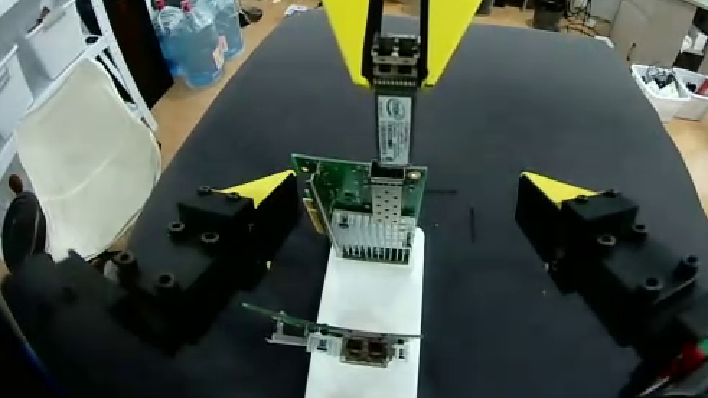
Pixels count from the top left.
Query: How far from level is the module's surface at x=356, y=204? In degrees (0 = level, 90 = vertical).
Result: 86 deg
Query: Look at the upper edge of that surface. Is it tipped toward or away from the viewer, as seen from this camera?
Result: Toward the viewer
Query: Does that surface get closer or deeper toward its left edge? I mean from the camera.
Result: Deeper
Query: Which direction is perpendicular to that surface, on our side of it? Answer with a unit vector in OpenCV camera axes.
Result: x=-0.20, y=0.82, z=-0.53
